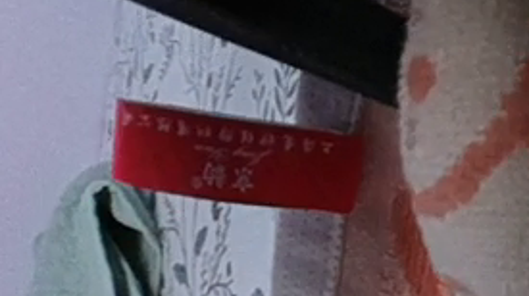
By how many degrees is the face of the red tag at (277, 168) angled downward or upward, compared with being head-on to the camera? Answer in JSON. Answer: {"direction": "down", "degrees": 13}
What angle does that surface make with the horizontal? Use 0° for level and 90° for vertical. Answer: 84°
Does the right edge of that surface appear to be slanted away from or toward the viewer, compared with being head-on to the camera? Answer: away
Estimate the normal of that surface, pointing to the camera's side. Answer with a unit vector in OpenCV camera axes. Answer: [0.26, 0.18, -0.95]
